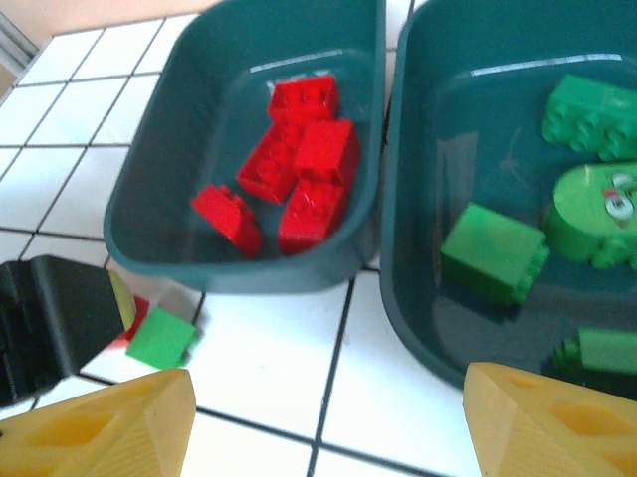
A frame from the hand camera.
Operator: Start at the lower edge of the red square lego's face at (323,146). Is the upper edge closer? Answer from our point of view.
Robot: Nope
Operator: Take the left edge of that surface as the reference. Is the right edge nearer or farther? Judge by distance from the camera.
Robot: Nearer
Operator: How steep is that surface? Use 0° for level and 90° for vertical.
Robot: 2 degrees
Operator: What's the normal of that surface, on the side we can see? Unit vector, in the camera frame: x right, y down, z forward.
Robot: x=-0.26, y=-0.46, z=-0.85
